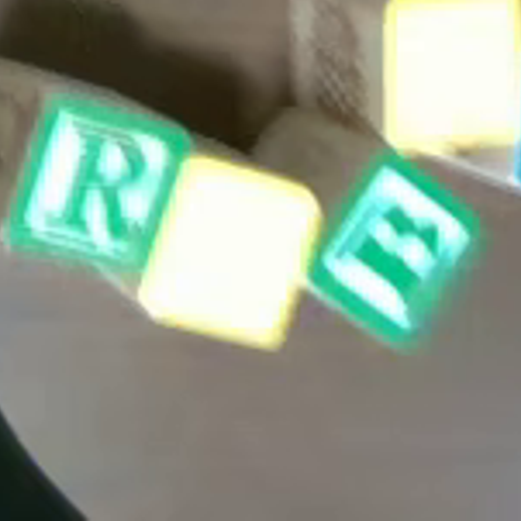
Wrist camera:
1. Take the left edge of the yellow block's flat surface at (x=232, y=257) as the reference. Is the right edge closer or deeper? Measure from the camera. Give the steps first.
Normal (right, down, forward): [0.55, 0.34, -0.77]
Result: Deeper.
